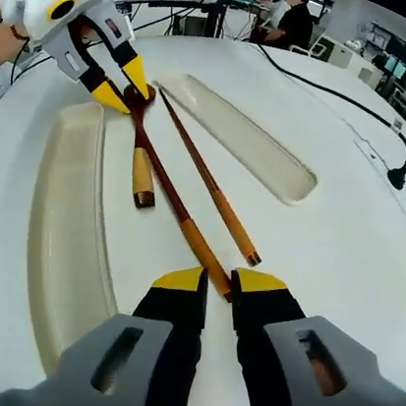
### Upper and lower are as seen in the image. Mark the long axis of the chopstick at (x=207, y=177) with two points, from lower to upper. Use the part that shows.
(x=257, y=264) and (x=159, y=88)

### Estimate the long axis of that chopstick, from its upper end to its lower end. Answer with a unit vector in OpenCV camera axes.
x=0.40, y=0.80, z=-0.44

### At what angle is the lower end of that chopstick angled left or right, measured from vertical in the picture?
right by 29°

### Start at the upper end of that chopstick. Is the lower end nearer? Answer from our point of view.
yep

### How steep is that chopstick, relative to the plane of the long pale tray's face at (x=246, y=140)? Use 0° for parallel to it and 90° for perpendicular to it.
1°

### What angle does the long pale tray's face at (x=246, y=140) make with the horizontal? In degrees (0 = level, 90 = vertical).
0°

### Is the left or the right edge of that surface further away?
right

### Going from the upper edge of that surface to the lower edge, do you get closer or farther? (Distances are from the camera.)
closer

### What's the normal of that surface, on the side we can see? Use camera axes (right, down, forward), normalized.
x=0.14, y=-0.51, z=-0.85

